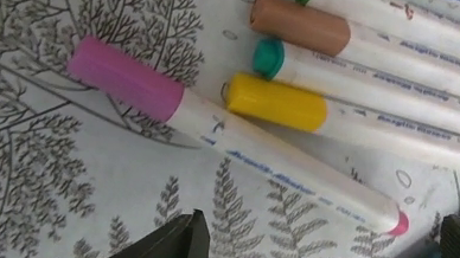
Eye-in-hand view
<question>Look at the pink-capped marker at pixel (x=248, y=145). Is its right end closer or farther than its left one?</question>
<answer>farther</answer>
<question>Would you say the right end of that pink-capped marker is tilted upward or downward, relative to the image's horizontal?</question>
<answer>down</answer>
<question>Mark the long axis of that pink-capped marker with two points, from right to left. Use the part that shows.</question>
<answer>(x=407, y=228) and (x=73, y=53)</answer>
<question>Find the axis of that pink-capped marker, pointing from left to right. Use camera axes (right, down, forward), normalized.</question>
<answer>x=0.86, y=0.46, z=0.22</answer>
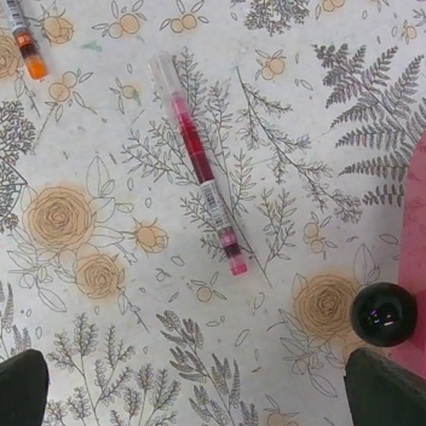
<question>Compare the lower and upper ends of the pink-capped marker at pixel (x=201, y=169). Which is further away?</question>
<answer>upper</answer>
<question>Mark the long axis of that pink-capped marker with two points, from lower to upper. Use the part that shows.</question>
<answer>(x=241, y=274) and (x=157, y=54)</answer>
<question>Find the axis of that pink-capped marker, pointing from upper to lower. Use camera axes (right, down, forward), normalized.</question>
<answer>x=0.35, y=0.92, z=-0.18</answer>
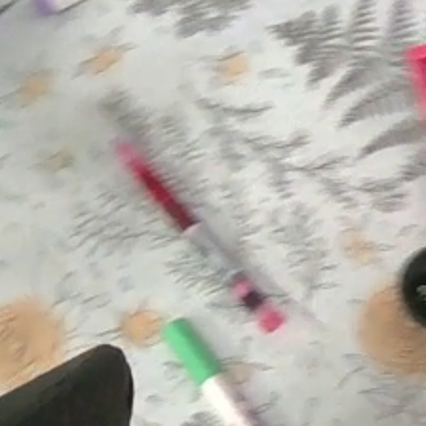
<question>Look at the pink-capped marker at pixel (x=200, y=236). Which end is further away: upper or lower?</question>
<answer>upper</answer>
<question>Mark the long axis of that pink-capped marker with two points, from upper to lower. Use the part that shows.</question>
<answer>(x=116, y=143) and (x=280, y=325)</answer>
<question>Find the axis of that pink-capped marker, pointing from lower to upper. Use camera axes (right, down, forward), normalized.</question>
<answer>x=-0.62, y=-0.69, z=0.36</answer>
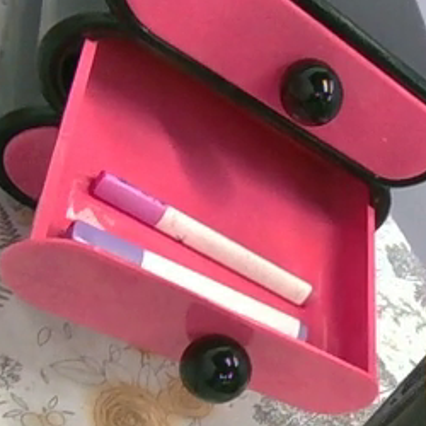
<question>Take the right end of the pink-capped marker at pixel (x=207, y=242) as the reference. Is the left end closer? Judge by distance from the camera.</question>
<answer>yes</answer>
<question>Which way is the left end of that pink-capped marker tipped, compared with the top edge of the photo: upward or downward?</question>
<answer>up</answer>
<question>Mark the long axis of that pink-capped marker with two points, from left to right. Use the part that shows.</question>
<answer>(x=93, y=179) and (x=308, y=297)</answer>
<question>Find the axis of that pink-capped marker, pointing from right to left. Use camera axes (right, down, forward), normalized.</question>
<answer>x=-0.83, y=-0.47, z=-0.29</answer>
